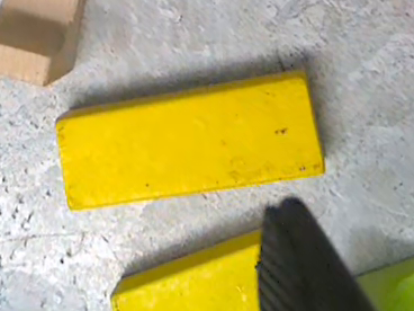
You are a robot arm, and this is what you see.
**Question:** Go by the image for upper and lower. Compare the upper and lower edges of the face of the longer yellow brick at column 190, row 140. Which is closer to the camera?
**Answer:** The upper edge.

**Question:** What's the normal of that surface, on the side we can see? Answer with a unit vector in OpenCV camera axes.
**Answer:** (-0.06, 0.26, -0.96)

